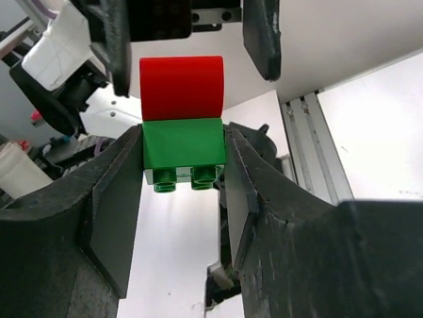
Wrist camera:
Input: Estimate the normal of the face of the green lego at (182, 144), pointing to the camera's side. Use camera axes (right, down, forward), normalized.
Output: (0.10, -0.28, -0.95)
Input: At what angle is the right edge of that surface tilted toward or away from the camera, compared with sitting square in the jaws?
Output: 4° away
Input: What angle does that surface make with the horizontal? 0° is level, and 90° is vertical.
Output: 45°
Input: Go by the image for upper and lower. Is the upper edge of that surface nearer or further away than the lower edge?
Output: further away
